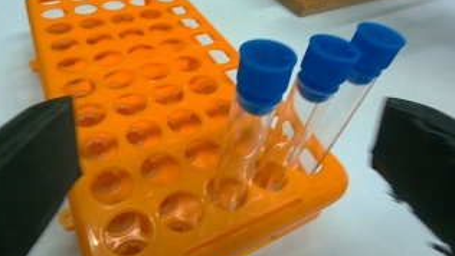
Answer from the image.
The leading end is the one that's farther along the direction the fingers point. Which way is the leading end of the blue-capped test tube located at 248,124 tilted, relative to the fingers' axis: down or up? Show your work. Ends: lower 224,208; upper 272,40
Axis, upper to lower (right, down, forward): (-0.14, 0.63, 0.76)
Fingers: (-0.09, -0.39, 0.92)
Result: down
